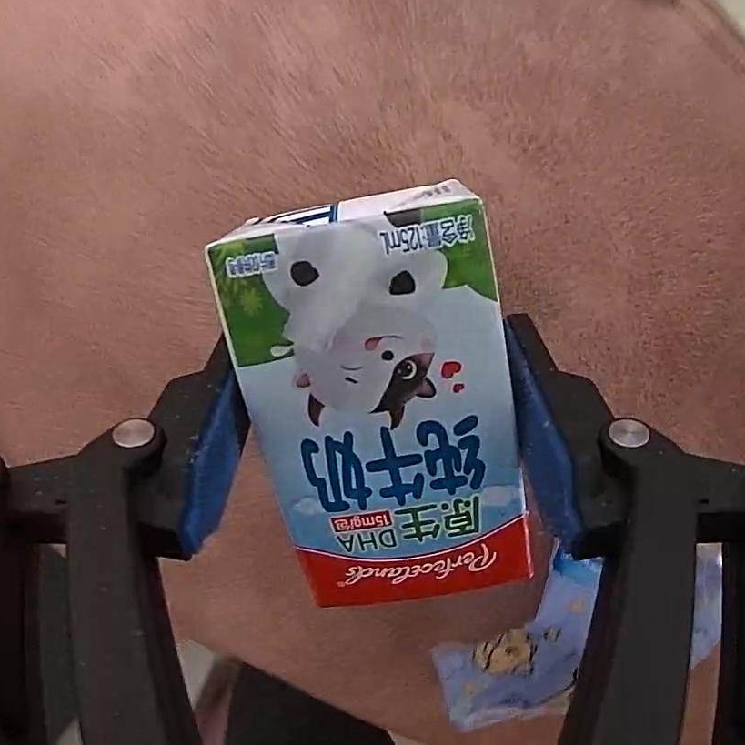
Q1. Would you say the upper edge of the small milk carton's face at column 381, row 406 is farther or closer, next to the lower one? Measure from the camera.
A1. Closer

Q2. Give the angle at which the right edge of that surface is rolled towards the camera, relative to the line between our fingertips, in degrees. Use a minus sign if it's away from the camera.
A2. 1

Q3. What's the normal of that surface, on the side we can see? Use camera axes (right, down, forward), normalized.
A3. [-0.01, 0.33, -0.94]

